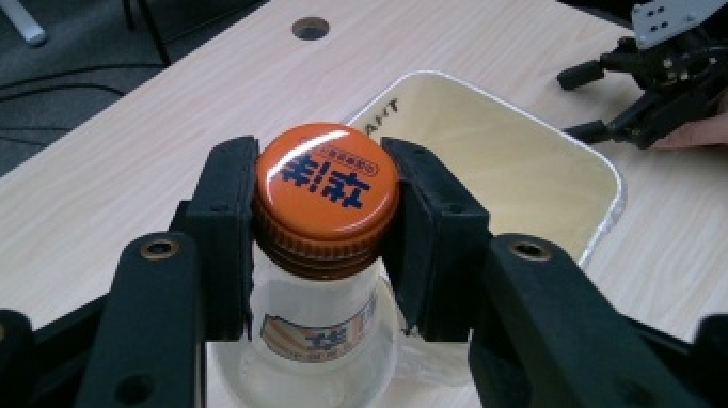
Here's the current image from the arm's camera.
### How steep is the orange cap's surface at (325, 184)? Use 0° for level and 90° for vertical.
8 degrees

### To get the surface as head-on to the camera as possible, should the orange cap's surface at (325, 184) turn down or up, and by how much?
turn it down by 40 degrees

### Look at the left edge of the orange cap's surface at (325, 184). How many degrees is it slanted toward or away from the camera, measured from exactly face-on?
toward the camera by 5 degrees

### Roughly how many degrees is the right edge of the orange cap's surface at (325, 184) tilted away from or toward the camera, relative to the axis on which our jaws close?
0 degrees

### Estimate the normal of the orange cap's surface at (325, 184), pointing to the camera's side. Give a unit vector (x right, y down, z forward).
x=0.13, y=-0.61, z=-0.78

